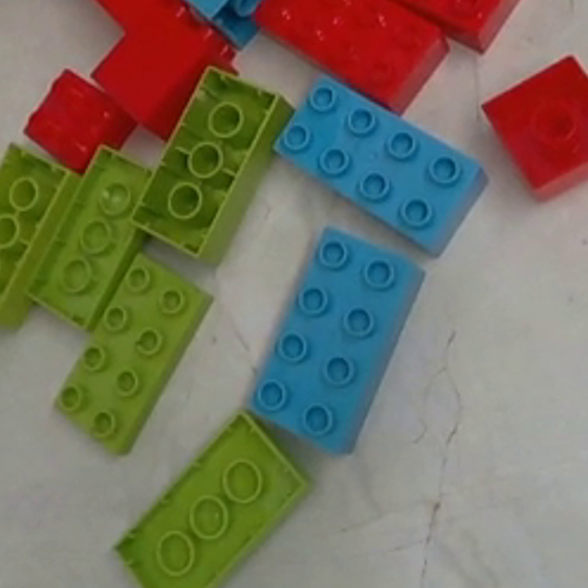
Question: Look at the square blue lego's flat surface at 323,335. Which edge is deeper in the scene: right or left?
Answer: left

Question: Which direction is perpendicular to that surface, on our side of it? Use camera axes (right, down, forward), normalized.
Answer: [-0.30, -0.13, -0.94]

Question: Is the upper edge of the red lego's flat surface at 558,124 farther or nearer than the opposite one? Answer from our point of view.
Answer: farther

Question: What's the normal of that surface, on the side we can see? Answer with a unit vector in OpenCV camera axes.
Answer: [-0.27, -0.12, -0.96]

